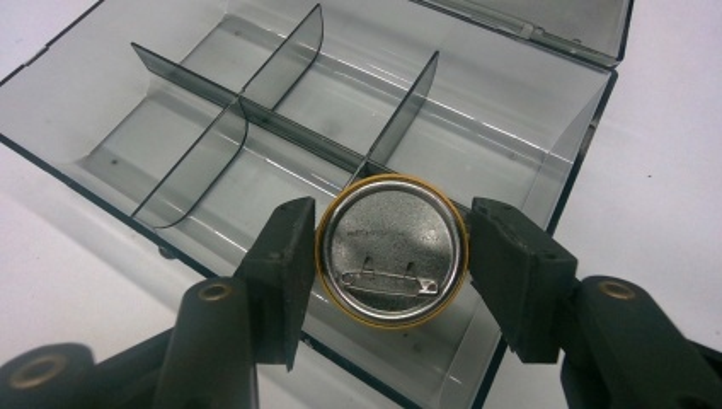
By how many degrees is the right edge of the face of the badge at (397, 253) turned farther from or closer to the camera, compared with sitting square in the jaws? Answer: 6 degrees closer
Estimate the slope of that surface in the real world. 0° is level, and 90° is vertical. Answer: 17 degrees
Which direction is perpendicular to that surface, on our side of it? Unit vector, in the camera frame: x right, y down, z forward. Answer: (-0.09, -0.11, -0.99)
